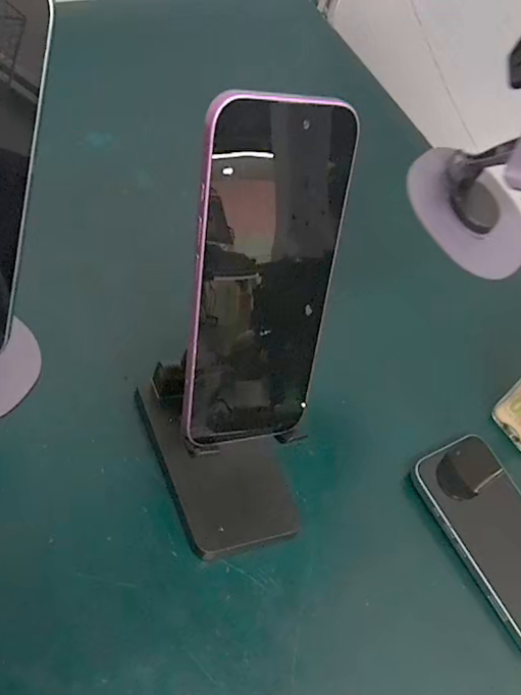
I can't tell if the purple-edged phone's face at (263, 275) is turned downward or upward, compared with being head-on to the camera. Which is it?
Down
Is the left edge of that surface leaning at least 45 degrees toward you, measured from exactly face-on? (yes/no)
No
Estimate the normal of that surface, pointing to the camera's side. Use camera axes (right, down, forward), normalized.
(0.46, 0.42, -0.78)
